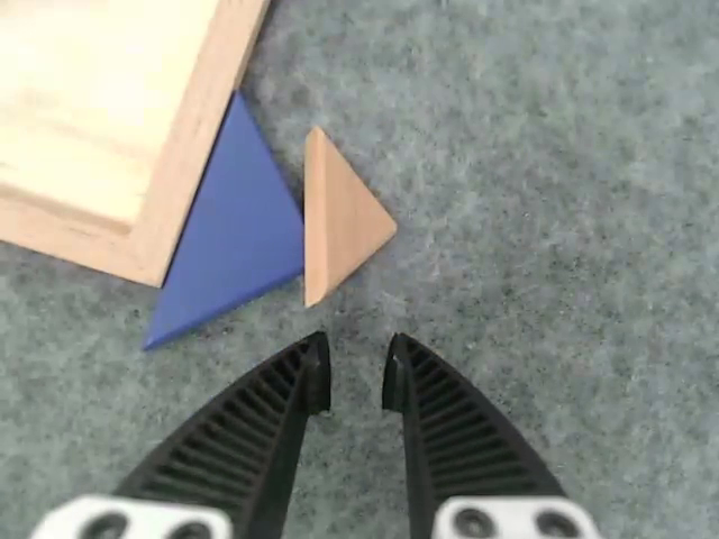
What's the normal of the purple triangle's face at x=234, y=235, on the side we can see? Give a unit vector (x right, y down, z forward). (0.16, -0.05, -0.99)
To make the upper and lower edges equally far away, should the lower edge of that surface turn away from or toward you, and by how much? turn it 7 degrees away from me
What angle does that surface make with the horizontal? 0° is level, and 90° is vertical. 2 degrees
